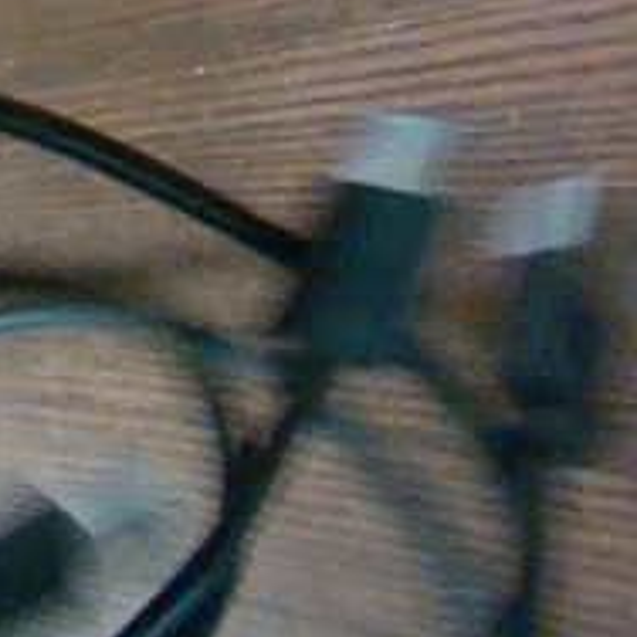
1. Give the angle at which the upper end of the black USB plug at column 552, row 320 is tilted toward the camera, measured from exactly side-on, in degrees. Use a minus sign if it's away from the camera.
-5
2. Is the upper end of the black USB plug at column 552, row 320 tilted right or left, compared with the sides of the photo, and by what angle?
left by 4 degrees
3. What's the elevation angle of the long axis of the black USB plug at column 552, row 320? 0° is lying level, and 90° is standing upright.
0 degrees
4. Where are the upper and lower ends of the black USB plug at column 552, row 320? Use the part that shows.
column 543, row 180 and column 562, row 462
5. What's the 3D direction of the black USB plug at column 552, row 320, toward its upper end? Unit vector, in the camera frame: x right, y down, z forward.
(-0.04, -0.99, 0.10)
